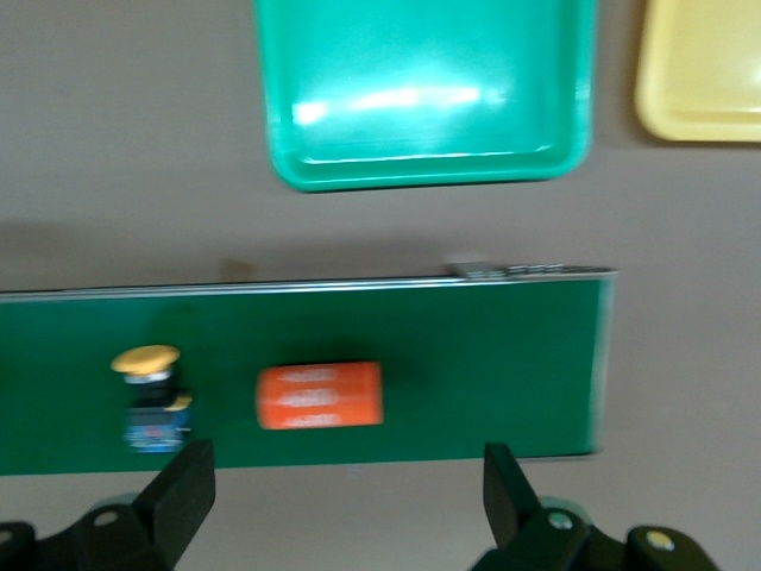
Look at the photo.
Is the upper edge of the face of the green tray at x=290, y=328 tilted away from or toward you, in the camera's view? Toward
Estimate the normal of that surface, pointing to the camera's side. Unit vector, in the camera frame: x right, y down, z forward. x=0.02, y=0.22, z=-0.97
